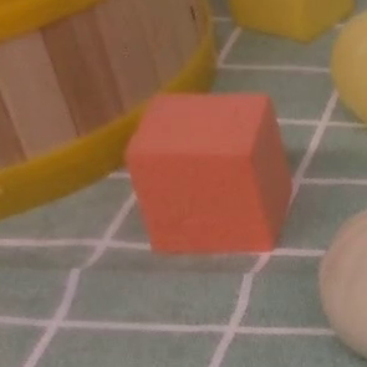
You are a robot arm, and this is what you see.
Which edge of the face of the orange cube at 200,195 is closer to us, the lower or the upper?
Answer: The upper edge.
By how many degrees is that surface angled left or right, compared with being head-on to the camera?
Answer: 15° left.
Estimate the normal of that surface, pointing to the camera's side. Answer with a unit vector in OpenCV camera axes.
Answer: [-0.22, 0.54, -0.81]
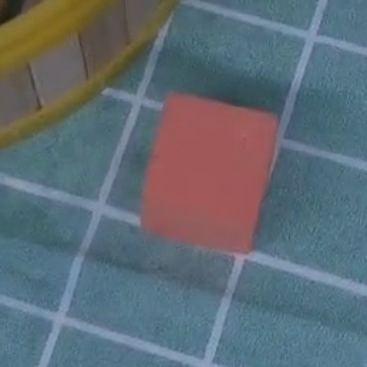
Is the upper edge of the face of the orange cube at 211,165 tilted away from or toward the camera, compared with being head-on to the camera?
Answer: Away from the camera.
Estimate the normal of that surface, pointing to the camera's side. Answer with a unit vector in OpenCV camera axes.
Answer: [-0.02, -0.31, -0.95]
